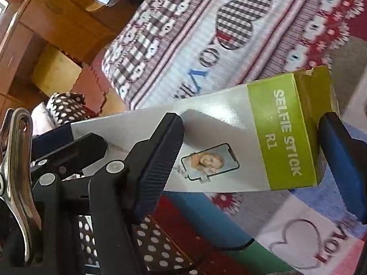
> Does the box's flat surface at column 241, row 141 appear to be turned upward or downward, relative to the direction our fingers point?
up
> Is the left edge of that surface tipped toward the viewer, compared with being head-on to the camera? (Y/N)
N
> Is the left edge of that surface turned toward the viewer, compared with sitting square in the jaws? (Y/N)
N
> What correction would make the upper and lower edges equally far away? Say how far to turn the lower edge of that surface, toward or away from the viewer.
turn it 17 degrees toward the viewer
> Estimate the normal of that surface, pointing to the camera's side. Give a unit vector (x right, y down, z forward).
x=-0.60, y=0.23, z=-0.77
